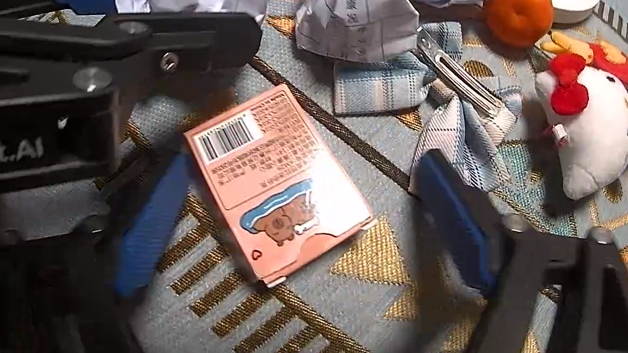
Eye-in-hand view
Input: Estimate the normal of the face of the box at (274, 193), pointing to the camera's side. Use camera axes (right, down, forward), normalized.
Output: (0.05, -0.26, -0.96)
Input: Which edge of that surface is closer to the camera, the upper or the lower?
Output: lower
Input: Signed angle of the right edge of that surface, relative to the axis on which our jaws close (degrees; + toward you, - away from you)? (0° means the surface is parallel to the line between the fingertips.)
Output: -1
